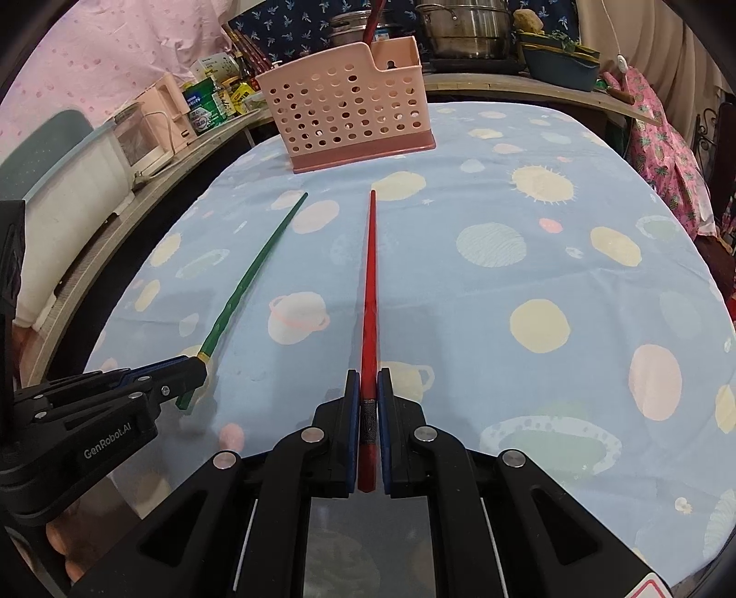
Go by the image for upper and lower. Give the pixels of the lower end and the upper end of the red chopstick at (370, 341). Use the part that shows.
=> (367, 492) and (372, 189)
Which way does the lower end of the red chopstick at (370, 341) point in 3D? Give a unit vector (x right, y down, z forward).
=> (-0.02, 0.67, -0.74)
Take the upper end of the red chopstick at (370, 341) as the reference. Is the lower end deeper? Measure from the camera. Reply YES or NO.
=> NO
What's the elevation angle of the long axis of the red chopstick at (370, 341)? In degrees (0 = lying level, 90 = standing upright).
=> 8°
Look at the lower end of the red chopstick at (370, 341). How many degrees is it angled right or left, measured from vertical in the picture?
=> 1° left
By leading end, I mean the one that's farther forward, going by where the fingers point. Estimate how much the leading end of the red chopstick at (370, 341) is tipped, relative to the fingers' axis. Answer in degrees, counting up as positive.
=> 30
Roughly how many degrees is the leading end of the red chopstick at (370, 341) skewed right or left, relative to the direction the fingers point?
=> 1° right
